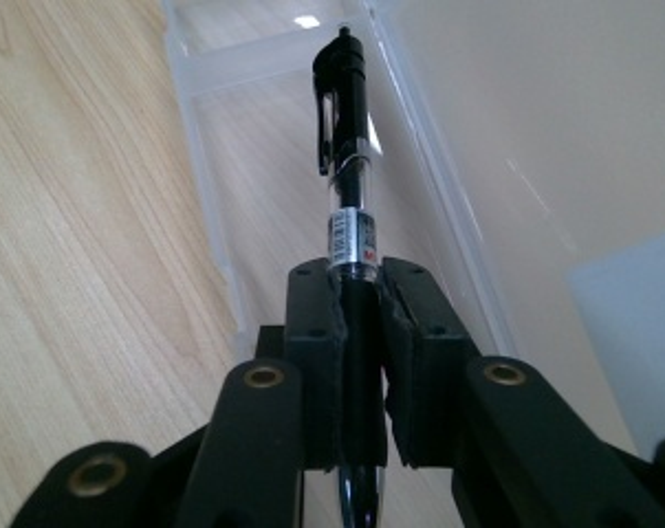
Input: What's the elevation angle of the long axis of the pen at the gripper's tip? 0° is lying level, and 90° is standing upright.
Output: 3 degrees
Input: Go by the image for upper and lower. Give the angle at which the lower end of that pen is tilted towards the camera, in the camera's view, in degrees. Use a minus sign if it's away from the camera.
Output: 20
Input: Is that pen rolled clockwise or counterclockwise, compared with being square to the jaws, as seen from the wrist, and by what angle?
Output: Counterclockwise by 4 degrees
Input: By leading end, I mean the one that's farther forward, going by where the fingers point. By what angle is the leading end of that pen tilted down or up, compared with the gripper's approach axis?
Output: Up by 55 degrees
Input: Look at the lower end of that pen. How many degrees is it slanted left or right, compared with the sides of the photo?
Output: Right by 4 degrees
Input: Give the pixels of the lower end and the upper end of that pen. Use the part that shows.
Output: (x=374, y=526) and (x=336, y=28)
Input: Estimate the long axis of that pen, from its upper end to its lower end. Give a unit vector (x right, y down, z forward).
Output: (0.06, 0.95, -0.29)
